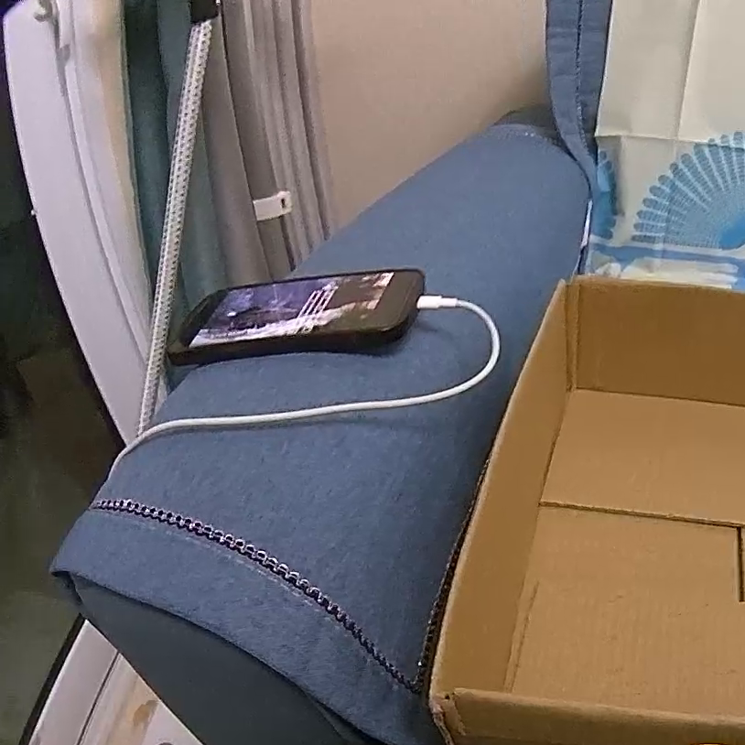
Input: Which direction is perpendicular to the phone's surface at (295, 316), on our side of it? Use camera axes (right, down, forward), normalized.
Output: [-0.18, -0.81, -0.57]
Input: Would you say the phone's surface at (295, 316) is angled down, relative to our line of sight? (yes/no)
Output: No
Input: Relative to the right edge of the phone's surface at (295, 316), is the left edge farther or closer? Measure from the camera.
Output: Farther
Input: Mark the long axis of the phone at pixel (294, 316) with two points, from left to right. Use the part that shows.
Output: (167, 336) and (424, 305)
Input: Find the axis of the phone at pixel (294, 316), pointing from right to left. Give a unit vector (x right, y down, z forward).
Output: [-0.97, 0.03, 0.25]
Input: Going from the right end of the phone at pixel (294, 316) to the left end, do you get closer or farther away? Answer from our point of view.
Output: Farther away
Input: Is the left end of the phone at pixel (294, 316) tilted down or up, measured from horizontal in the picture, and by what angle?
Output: 7 degrees down
